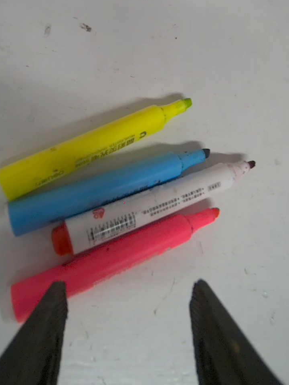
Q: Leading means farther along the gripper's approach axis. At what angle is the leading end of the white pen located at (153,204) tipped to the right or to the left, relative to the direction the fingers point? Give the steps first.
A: Ends: right (254,162); left (53,246)
Axis, left to right (right, down, forward): (0.88, -0.32, 0.36)
Fingers: (-0.07, -0.60, 0.80)
Result: Right by 65 degrees.
